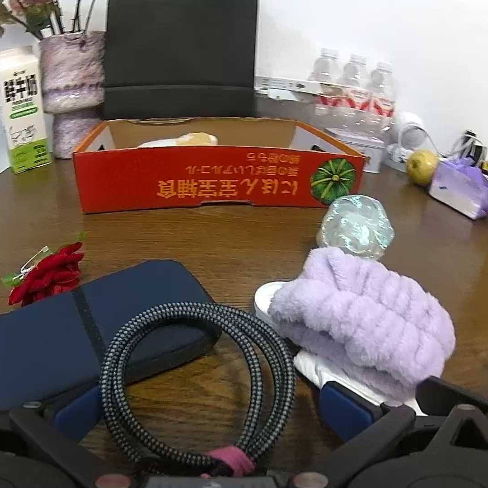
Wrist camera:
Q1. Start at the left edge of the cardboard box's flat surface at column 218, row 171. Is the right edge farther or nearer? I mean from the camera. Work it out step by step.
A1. Normal (right, down, forward): x=0.21, y=0.54, z=-0.81
Result: farther

